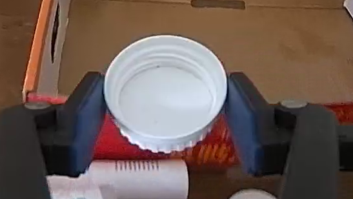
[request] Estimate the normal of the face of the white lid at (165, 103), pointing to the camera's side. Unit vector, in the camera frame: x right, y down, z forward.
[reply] x=-0.02, y=-0.57, z=-0.82
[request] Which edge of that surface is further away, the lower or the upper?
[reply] Upper
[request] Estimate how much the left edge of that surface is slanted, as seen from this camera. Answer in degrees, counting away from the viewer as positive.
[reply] 3
